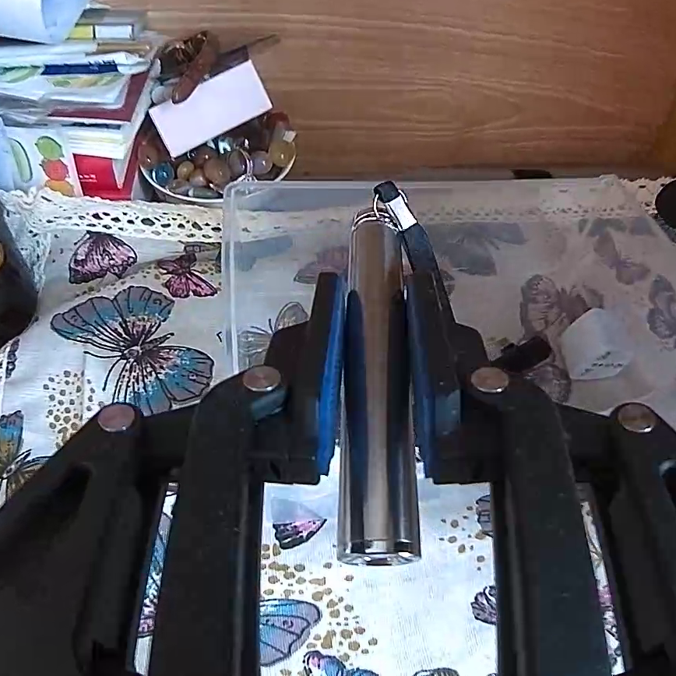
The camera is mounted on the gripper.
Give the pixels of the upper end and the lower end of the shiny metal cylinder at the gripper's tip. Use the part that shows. x=378, y=210 and x=375, y=565
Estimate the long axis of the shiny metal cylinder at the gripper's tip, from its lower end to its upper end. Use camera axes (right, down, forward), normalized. [0.06, -0.85, 0.53]
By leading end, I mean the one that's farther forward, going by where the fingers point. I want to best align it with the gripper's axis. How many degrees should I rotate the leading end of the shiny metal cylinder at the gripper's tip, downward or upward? turn it down by 22°
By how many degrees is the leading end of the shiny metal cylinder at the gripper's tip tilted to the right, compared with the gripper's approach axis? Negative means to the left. 1
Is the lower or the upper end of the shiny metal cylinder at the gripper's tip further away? upper
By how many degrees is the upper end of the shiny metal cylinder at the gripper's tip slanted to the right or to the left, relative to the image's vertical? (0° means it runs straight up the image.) right by 1°
